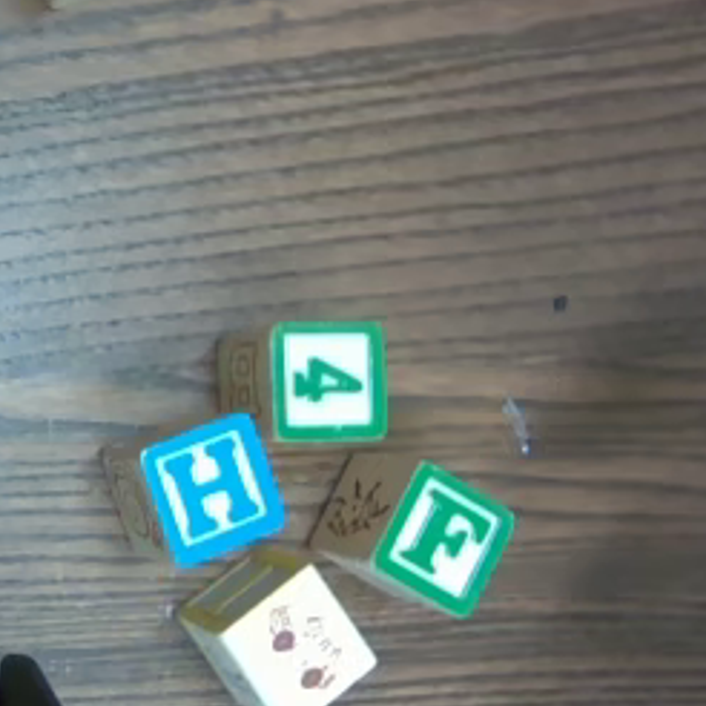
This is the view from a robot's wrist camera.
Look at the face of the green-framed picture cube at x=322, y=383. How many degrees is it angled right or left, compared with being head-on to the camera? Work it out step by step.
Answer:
Normal (right, down, forward): (0.51, -0.08, -0.86)
Result: right by 29°
